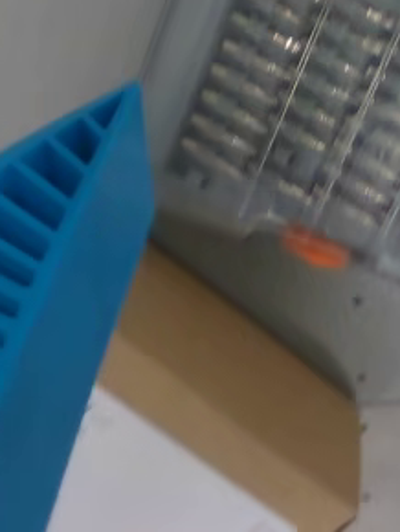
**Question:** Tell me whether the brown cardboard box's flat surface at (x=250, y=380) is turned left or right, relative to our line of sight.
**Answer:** right

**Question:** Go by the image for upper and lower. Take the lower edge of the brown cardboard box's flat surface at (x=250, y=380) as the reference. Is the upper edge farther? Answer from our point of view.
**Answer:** yes

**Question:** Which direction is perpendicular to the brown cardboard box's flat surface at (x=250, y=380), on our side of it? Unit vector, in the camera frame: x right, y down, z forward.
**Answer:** x=0.64, y=-0.60, z=-0.48

